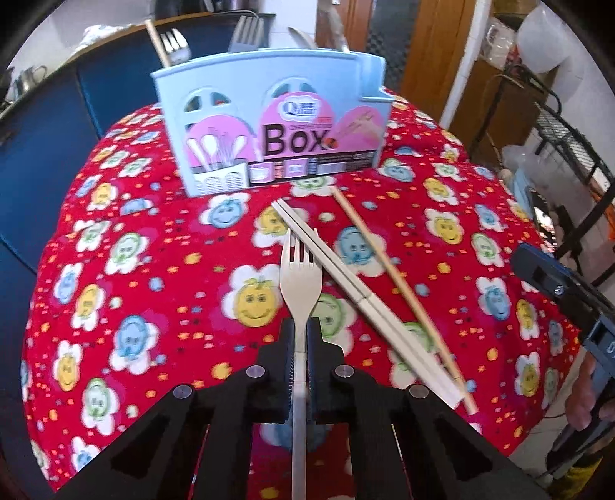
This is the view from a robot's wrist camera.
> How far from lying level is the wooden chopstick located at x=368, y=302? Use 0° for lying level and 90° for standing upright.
0°
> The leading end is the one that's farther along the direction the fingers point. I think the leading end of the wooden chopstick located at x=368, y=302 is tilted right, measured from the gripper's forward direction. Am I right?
Nope
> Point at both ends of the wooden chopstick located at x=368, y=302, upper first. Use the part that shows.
x=273, y=202 and x=458, y=404
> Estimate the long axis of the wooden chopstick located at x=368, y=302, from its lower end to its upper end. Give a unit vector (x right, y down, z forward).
[-0.63, -0.67, 0.40]
